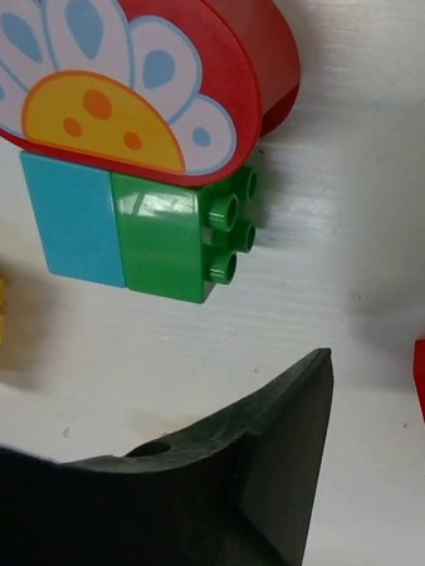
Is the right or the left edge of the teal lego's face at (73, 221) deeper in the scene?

the left edge

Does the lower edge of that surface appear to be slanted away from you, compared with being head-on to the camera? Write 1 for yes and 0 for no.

1

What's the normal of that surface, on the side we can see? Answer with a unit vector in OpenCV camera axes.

(-0.36, 0.56, -0.75)

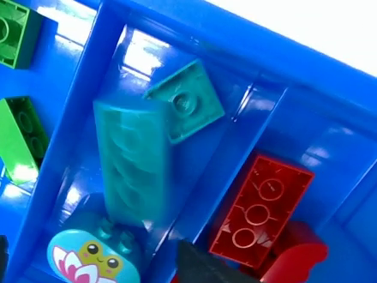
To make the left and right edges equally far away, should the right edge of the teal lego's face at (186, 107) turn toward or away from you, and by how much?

turn it away from me by 1 degree

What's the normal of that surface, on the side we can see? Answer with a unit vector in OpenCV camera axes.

(-0.01, 0.12, -0.99)

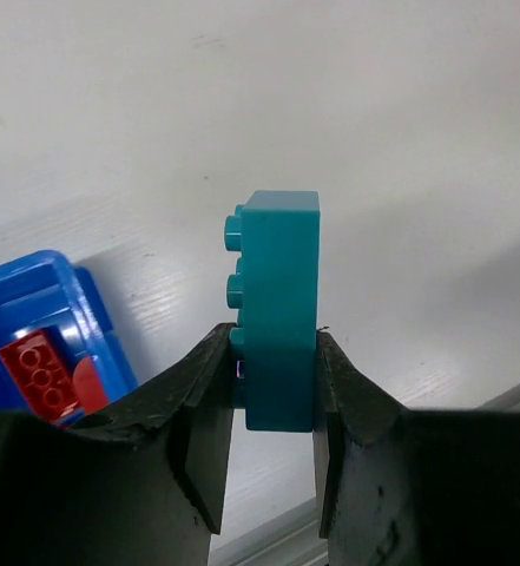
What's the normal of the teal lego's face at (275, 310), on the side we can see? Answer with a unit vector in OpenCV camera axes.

(-0.13, 0.31, -0.94)

